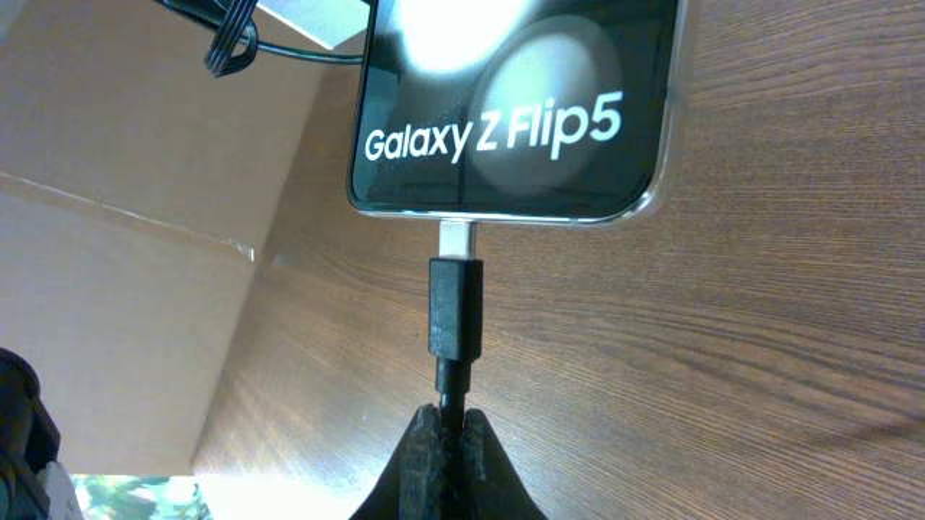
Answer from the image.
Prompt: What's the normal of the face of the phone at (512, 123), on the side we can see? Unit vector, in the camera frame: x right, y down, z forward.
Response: [-0.59, -0.10, -0.80]

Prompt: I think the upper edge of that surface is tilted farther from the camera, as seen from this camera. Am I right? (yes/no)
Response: yes

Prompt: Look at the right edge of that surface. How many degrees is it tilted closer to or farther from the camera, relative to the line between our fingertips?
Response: 36 deg closer to the camera

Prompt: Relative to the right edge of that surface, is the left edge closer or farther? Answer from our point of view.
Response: farther

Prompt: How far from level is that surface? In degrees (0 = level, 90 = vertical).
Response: 16 deg

